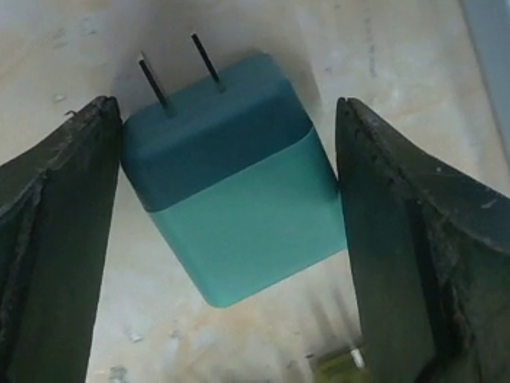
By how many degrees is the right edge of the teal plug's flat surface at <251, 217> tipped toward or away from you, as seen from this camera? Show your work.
Normal (right, down, forward): (0.17, 0.52, -0.84)
Result: away from me by 11°
